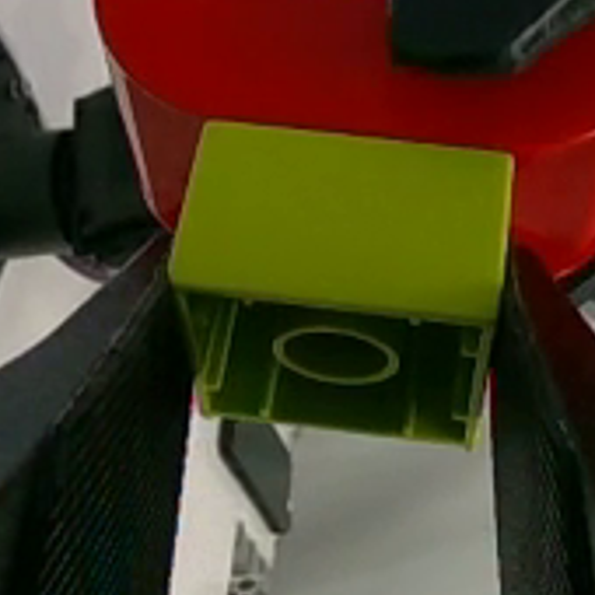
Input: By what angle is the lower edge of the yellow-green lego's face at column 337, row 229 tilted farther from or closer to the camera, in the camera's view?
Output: Closer by 25 degrees.
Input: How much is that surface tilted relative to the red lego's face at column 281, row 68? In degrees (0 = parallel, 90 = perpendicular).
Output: 3 degrees.
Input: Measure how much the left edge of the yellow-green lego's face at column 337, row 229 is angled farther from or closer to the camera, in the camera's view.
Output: Farther by 2 degrees.
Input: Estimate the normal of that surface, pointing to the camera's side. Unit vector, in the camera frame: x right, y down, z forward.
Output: (-0.05, -0.38, -0.92)
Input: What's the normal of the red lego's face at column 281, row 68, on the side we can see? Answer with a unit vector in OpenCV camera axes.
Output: (-0.09, -0.38, -0.92)
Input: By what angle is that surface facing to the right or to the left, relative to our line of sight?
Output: Left by 7 degrees.
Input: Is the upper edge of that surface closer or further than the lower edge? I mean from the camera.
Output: Further.
